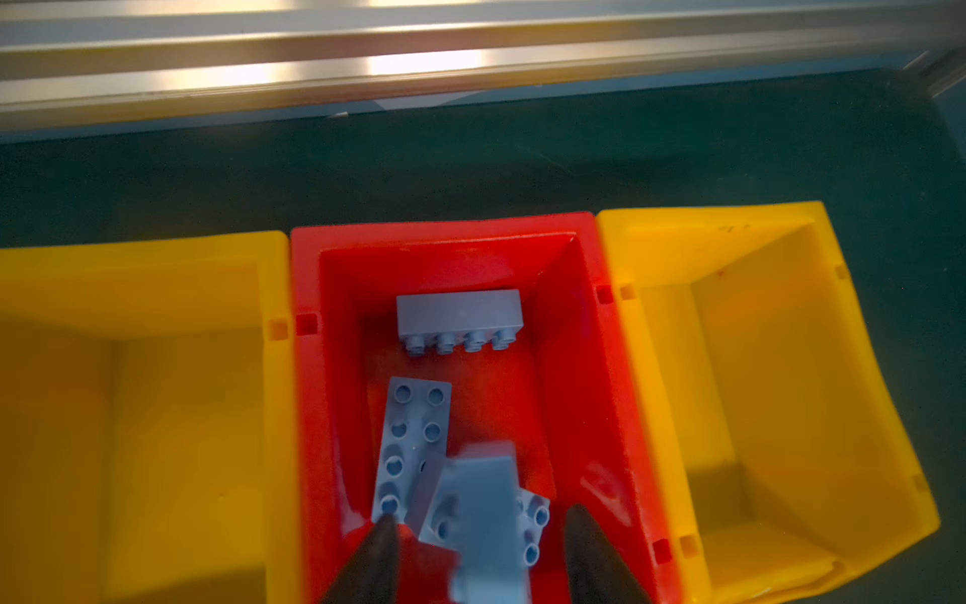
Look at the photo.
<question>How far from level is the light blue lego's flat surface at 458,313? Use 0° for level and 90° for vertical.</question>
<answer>4°</answer>
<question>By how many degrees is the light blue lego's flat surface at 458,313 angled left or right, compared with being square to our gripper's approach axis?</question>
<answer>right by 13°</answer>
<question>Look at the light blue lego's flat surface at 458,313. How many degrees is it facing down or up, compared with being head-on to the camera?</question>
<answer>up by 13°</answer>
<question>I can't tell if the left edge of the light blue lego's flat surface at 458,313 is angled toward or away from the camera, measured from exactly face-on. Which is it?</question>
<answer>toward</answer>
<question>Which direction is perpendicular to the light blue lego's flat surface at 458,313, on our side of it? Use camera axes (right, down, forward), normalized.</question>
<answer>[0.21, -0.26, -0.94]</answer>
